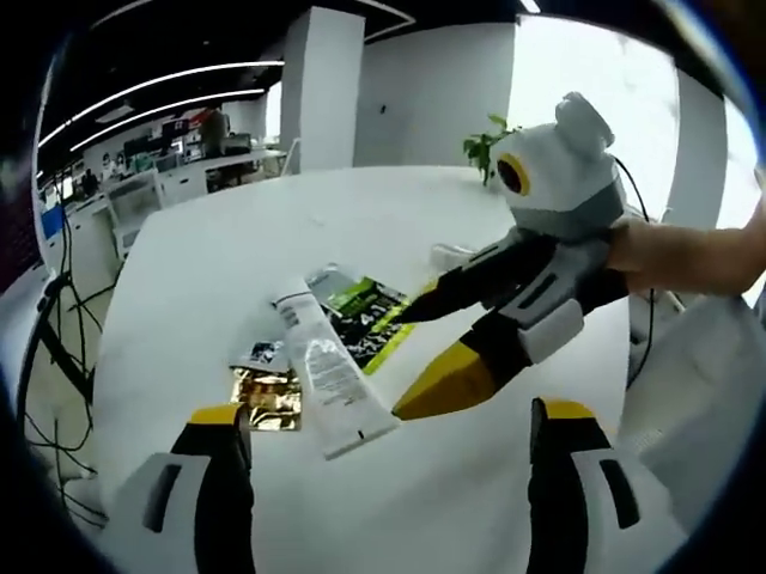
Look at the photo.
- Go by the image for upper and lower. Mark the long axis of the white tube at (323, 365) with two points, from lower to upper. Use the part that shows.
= (361, 445) and (291, 282)
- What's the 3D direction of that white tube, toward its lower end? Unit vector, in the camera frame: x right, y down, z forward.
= [0.46, 0.67, -0.58]
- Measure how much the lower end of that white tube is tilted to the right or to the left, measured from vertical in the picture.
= To the right by 23 degrees.
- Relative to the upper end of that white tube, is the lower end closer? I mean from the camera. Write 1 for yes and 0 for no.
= 1
